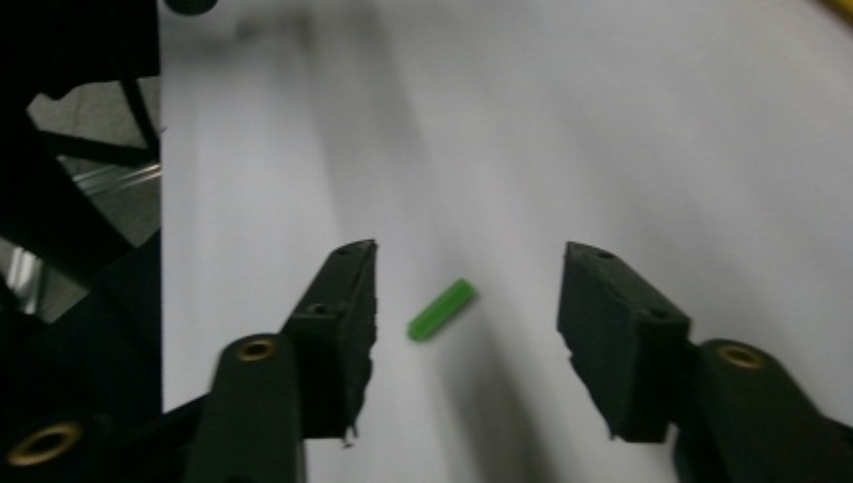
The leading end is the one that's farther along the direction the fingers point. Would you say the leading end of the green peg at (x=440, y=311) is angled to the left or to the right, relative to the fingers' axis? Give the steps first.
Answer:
Ends: right (x=469, y=284); left (x=410, y=338)
Axis, left to right (right, down, forward): (0.75, -0.66, 0.10)
Fingers: (0.00, -0.31, 0.95)
Result: To the right.
